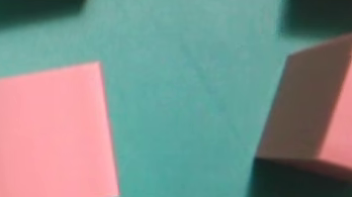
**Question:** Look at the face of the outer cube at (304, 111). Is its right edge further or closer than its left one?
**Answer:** Closer.

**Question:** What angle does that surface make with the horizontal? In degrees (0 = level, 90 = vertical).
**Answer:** 88°.

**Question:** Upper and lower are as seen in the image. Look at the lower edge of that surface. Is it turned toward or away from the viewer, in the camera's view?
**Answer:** Toward.

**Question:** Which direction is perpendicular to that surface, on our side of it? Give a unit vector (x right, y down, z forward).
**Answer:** [-0.91, -0.25, -0.32]

